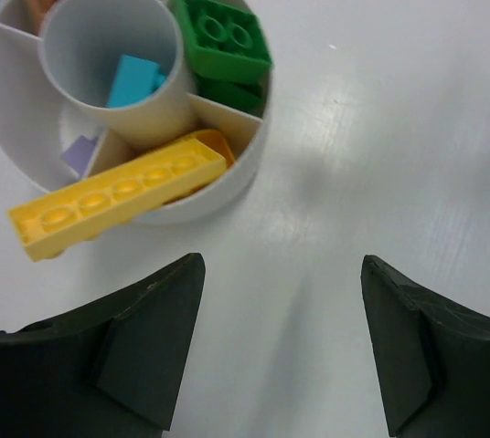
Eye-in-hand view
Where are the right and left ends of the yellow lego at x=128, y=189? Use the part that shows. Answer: x=219, y=146 and x=18, y=240
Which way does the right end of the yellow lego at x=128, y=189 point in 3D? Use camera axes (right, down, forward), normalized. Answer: [0.77, -0.48, 0.43]
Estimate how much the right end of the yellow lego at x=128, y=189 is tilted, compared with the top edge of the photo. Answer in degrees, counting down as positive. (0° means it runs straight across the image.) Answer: -25
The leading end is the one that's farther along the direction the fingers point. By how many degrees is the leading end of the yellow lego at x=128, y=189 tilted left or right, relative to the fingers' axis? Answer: right by 45°
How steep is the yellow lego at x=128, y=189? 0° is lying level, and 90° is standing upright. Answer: 23°
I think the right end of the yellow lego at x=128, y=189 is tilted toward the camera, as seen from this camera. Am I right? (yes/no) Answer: no
